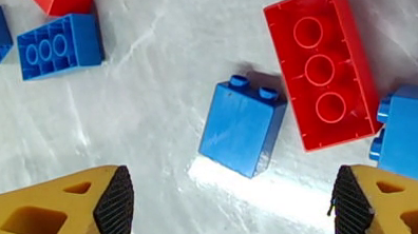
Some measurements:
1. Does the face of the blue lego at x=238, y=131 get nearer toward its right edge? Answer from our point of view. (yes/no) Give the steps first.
Normal (right, down, forward): x=-0.54, y=0.18, z=-0.82
Result: Yes
